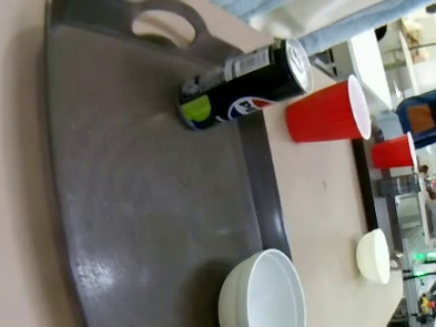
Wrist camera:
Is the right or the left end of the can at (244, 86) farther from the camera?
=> the left end
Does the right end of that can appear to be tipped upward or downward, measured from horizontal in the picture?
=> upward
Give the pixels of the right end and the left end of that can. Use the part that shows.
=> (310, 63) and (179, 112)
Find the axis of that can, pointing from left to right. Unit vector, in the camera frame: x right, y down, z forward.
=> x=0.83, y=-0.27, z=-0.48
